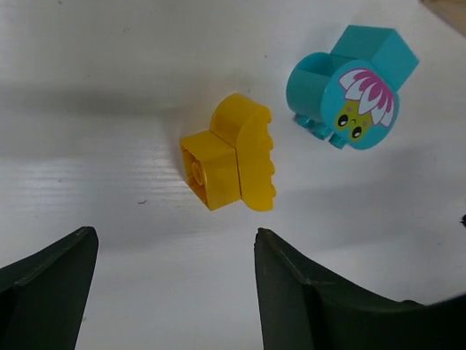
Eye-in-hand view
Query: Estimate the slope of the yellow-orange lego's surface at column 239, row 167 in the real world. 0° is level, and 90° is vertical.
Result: 1 deg
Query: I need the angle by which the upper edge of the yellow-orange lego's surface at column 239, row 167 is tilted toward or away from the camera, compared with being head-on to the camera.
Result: 26 deg toward the camera
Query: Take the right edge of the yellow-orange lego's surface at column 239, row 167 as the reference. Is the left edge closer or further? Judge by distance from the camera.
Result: closer
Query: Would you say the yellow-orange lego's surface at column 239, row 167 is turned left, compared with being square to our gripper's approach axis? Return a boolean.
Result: false
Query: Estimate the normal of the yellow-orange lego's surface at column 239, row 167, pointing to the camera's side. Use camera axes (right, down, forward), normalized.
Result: (0.47, 0.40, -0.79)
